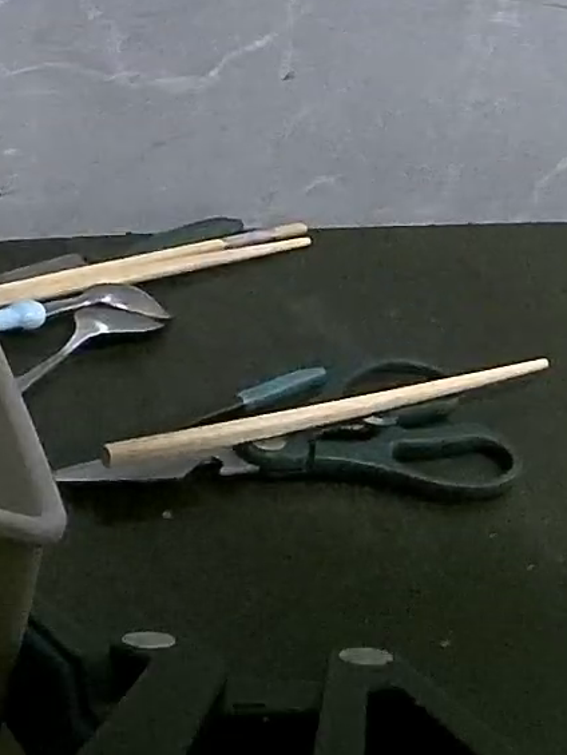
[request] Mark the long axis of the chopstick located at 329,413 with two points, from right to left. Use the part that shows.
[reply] 549,362 and 103,457
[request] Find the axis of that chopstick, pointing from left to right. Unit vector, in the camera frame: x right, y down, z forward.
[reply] x=0.79, y=-0.13, z=0.60
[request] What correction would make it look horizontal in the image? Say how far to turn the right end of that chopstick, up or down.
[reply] turn it 12 deg down
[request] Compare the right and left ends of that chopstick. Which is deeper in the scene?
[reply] the right end
